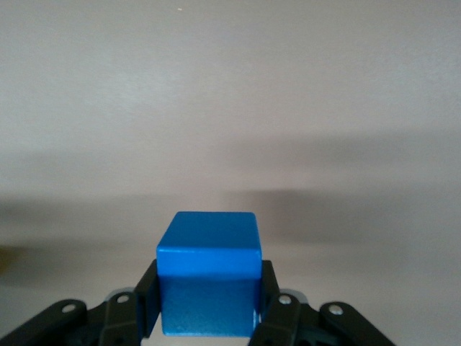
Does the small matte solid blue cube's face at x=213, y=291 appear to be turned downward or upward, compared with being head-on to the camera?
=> Down.
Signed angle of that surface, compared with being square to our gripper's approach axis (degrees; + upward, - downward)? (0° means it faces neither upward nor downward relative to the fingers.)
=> -4
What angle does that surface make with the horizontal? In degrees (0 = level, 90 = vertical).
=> 3 degrees.
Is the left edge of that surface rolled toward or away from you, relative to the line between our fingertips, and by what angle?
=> 1 degree away.
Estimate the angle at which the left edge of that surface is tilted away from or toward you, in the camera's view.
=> 5 degrees away.
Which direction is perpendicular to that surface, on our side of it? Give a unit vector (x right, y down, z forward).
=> x=-0.02, y=0.18, z=-0.98
